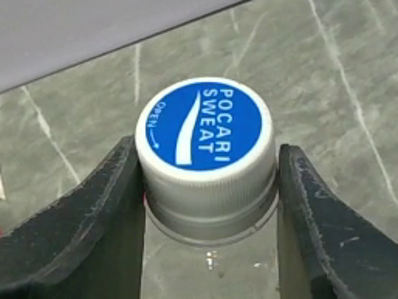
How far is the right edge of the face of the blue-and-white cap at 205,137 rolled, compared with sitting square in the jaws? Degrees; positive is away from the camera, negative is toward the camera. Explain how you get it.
Normal (right, down, forward): [-0.16, -0.62, -0.77]
Line between the fingertips: [1.00, 0.02, -0.08]
Result: -6

